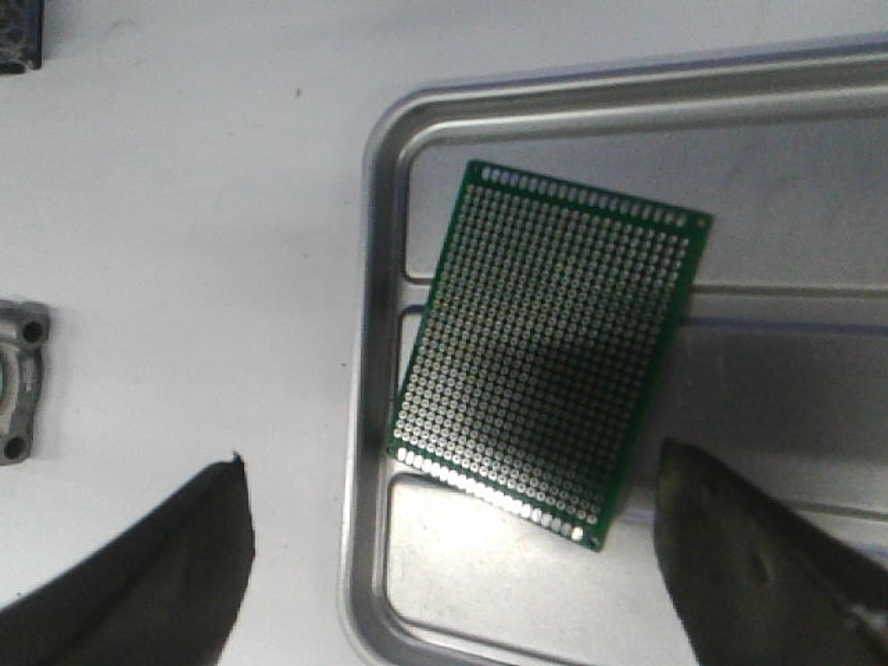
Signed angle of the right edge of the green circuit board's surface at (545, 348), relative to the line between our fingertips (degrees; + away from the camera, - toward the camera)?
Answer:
-23
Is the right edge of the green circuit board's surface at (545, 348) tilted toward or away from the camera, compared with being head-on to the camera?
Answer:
toward
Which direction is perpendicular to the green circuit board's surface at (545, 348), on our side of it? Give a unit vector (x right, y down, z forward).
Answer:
x=-0.41, y=-0.02, z=-0.91
